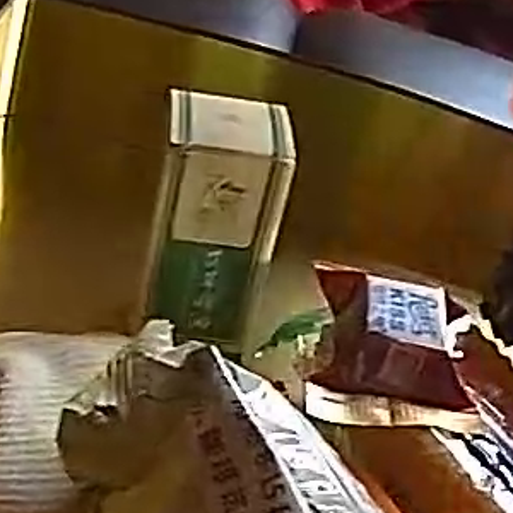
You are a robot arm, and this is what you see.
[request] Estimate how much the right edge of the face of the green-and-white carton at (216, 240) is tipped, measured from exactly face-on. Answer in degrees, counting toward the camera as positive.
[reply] -3
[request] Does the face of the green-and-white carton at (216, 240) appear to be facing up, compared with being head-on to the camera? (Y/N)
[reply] N
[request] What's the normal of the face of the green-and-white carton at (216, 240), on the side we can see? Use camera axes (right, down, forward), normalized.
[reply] (0.07, 0.58, -0.81)
